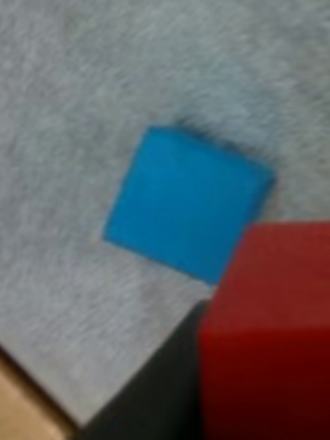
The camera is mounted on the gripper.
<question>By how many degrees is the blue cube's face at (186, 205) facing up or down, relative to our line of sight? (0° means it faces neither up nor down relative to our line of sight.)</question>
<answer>down by 4 degrees</answer>
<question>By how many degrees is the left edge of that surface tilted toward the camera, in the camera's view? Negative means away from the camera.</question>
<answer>-9</answer>
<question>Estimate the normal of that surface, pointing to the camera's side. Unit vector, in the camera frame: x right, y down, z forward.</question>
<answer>[-0.18, 0.08, -0.98]</answer>
